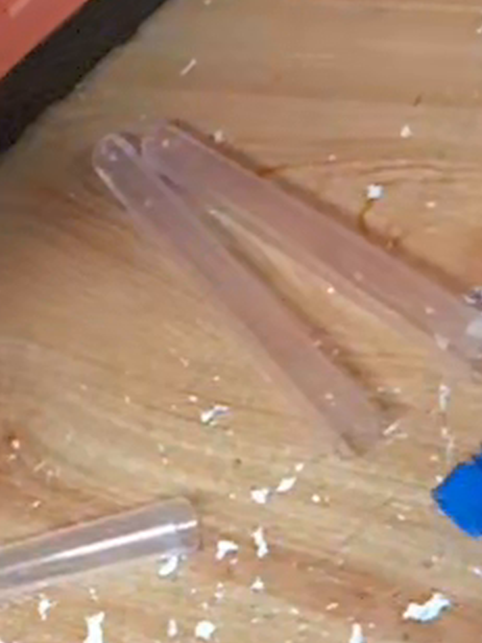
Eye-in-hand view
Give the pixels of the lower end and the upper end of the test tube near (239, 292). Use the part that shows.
(373, 440) and (101, 140)
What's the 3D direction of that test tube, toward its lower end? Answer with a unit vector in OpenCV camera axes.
(0.54, 0.56, -0.63)
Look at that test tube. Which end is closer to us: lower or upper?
lower
